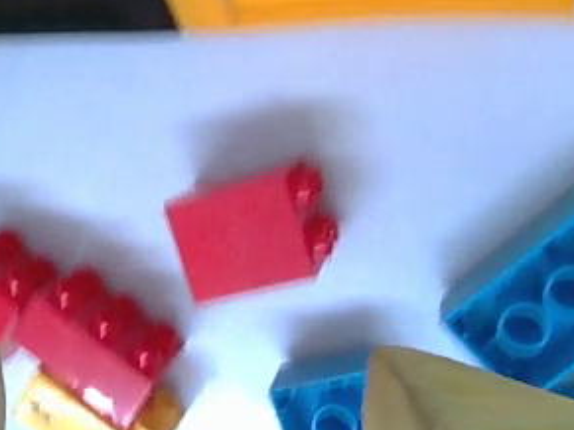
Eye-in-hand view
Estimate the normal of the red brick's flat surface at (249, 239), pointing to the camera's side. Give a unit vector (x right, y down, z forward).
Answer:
(-0.19, 0.22, -0.96)
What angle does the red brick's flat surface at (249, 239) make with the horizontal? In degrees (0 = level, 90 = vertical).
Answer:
1 degree
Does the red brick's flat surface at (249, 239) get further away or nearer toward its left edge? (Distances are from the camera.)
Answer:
Further away
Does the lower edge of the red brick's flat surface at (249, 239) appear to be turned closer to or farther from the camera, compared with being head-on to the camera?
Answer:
Farther
